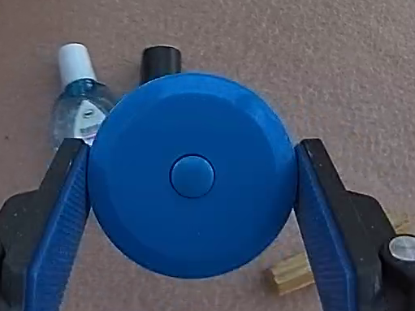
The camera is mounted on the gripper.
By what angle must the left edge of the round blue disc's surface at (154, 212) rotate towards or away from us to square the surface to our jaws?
Turn it 2 degrees towards us.

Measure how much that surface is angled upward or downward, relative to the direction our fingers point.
26 degrees up.

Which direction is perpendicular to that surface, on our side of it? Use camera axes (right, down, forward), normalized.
[0.00, 0.07, -1.00]

